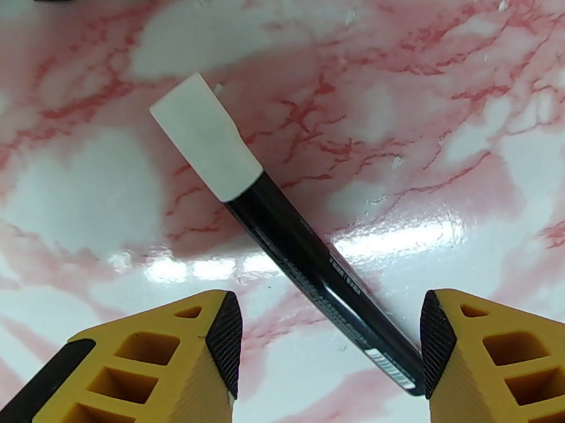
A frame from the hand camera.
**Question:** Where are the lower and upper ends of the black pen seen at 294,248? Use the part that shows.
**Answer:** 431,387 and 169,92

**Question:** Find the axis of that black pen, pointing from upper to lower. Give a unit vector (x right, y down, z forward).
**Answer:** x=0.59, y=0.73, z=0.34

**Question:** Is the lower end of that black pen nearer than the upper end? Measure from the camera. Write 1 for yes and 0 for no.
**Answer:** 0

